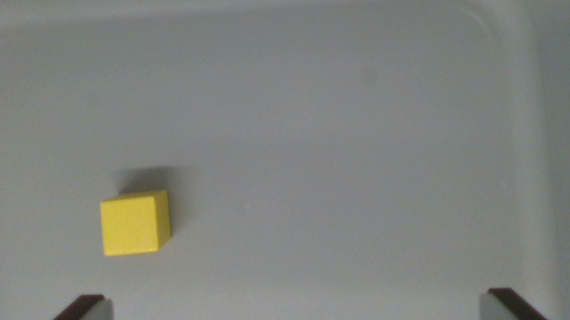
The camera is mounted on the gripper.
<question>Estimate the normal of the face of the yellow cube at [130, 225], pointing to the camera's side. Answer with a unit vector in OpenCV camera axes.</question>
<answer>(0.04, 0.06, -1.00)</answer>
